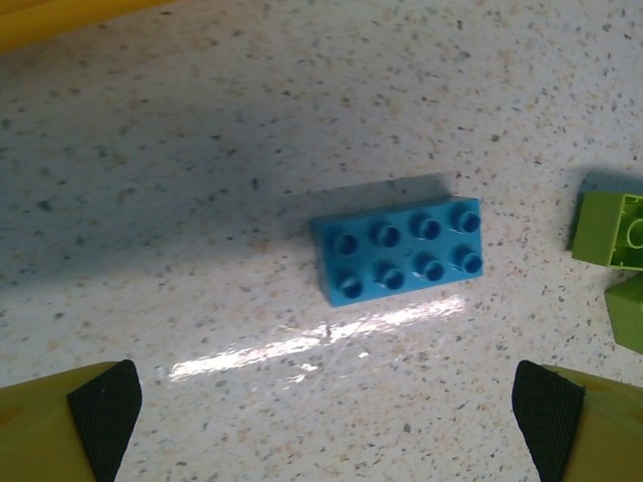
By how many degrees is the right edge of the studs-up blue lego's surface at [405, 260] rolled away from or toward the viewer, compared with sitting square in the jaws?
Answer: 14° away from the viewer.
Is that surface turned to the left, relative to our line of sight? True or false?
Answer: False.
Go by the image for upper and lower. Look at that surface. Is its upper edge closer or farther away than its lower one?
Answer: Closer.
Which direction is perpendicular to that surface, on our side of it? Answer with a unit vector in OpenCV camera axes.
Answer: [0.21, 0.16, -0.96]
